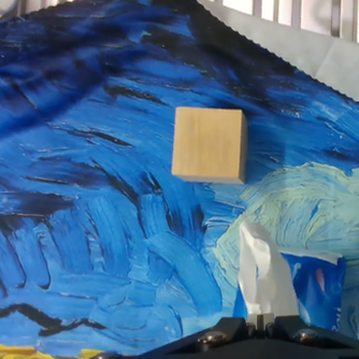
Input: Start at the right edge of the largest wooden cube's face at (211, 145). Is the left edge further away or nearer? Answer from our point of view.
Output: further away
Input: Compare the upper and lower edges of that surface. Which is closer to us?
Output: the lower edge
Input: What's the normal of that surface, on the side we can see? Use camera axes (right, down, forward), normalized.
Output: (-0.22, -0.10, -0.97)
